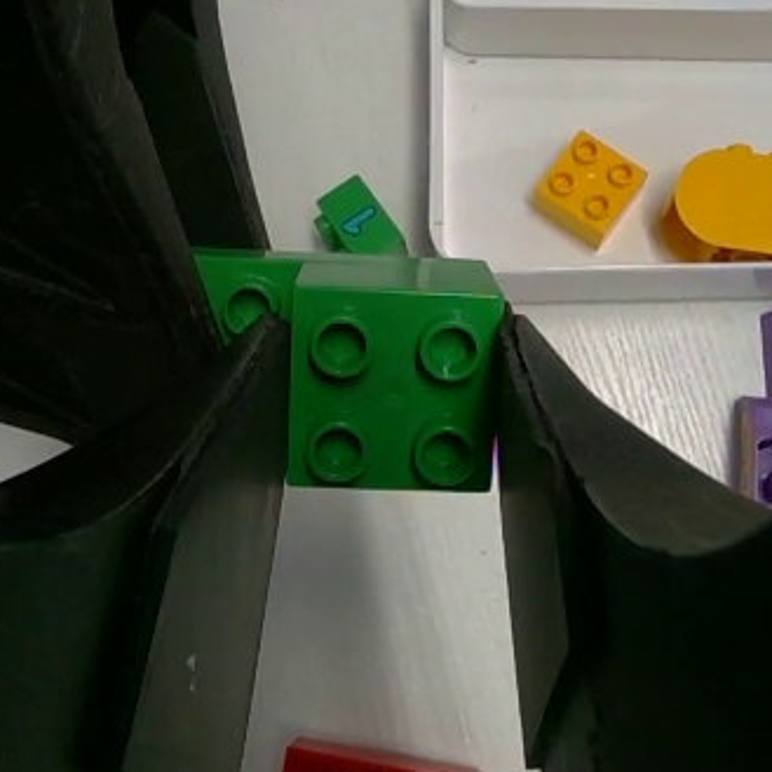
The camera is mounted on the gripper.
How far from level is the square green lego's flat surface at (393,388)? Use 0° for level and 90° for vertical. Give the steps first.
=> Normal (right, down, forward): x=-0.02, y=0.40, z=-0.92
Up: x=-0.10, y=-0.17, z=-0.98
Result: 34°
